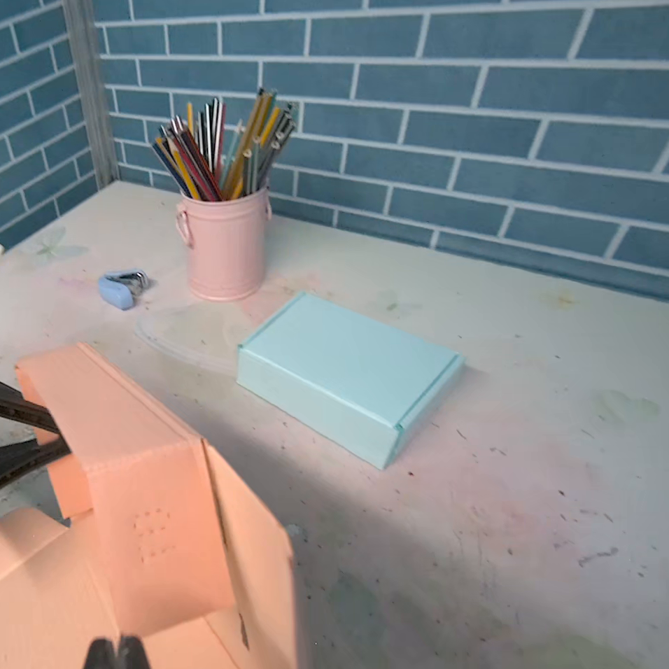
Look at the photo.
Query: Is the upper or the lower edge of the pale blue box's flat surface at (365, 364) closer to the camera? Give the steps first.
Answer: Normal (right, down, forward): (0.12, -0.77, -0.62)
Result: Lower.
